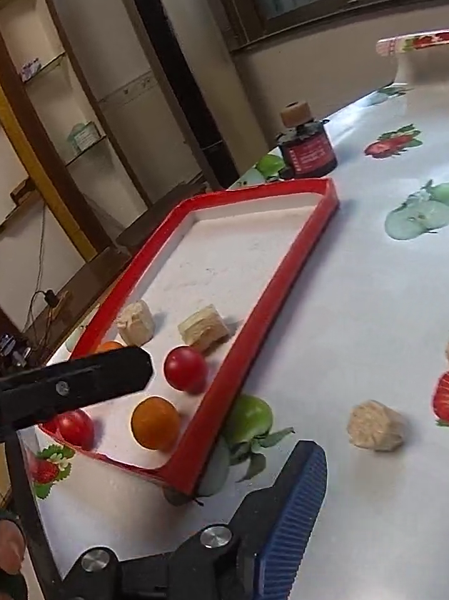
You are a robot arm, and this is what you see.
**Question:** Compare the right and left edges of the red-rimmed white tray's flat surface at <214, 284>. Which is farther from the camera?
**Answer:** left

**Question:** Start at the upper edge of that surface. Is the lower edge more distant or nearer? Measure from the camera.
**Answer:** nearer

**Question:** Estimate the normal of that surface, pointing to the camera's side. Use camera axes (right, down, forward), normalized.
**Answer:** (-0.49, -0.68, -0.54)

